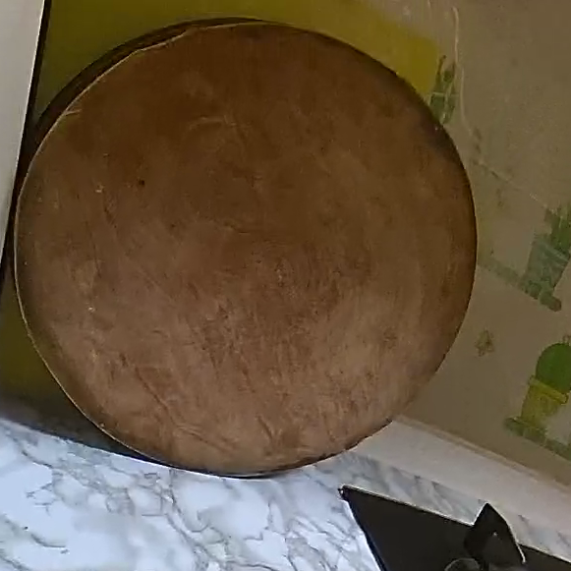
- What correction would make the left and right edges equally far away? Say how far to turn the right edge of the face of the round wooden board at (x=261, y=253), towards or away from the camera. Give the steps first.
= Normal (right, down, forward): x=0.39, y=0.38, z=-0.84
Result: turn it 23 deg towards the camera
